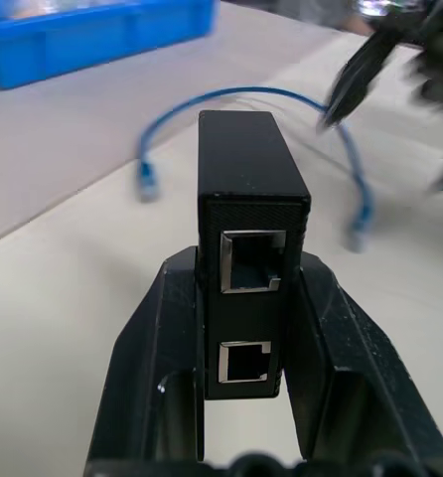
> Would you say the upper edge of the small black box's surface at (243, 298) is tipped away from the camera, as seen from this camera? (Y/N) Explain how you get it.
Normal (right, down, forward): (0.11, 0.44, -0.89)
Result: N
